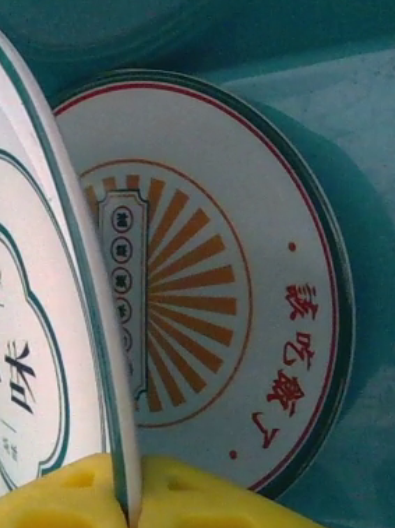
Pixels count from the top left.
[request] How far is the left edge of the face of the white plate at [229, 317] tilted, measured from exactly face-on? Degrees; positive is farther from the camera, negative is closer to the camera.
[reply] 25
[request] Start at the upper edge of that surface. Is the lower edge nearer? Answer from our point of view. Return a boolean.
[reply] false
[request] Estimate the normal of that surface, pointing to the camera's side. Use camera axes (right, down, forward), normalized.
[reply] x=-0.47, y=0.07, z=-0.88
